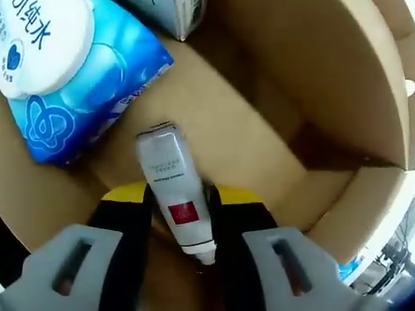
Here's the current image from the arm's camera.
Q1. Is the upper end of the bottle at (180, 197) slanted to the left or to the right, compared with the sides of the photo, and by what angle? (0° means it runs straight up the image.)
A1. Left by 19 degrees

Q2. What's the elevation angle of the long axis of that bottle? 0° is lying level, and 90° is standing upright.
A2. 0 degrees

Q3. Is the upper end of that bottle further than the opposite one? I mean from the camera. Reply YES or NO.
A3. NO

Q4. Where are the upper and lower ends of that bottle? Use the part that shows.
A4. (157, 125) and (205, 266)

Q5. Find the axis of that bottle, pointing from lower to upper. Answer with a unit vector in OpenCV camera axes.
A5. [-0.26, -0.92, -0.29]

